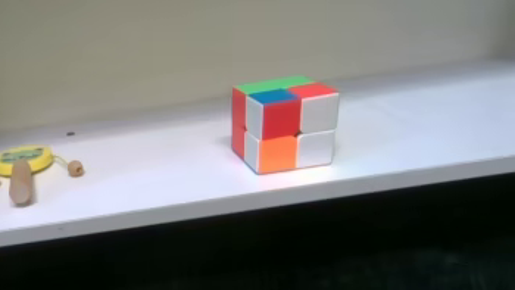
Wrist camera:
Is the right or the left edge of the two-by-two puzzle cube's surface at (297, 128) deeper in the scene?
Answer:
right
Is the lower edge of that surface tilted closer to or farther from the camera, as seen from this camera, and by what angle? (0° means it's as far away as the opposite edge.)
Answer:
farther by 23°
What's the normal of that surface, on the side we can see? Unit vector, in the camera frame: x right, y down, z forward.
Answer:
x=0.43, y=0.37, z=-0.83
